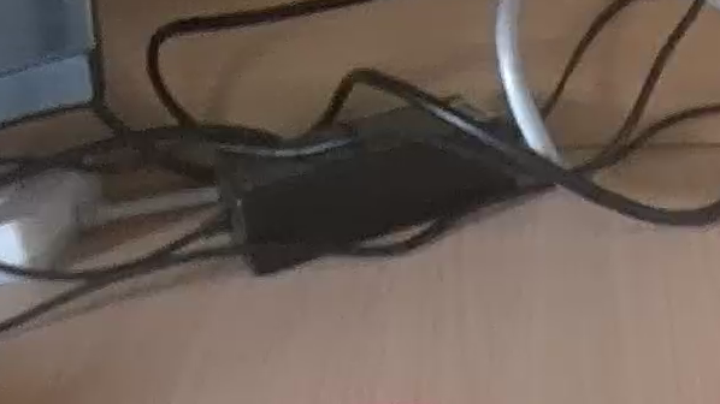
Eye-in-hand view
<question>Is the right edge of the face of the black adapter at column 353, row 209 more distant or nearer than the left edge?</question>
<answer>more distant</answer>
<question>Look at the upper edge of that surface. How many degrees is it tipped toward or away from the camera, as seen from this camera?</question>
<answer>6° toward</answer>
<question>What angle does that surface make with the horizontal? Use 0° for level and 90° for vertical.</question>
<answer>75°</answer>
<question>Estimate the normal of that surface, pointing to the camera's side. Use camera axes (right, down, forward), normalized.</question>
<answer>(0.20, 0.09, -0.98)</answer>
